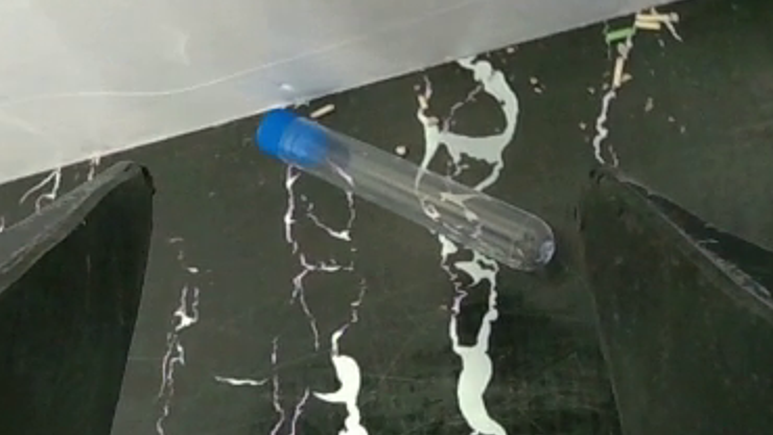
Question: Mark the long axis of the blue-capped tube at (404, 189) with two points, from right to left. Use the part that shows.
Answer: (552, 254) and (259, 124)

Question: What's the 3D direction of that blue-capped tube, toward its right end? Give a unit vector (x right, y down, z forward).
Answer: (0.81, 0.37, -0.46)

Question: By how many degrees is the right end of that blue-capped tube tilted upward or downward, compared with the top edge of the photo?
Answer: 24° down

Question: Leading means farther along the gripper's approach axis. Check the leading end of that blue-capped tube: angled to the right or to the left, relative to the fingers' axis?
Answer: left

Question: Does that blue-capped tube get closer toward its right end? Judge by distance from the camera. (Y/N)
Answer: Y

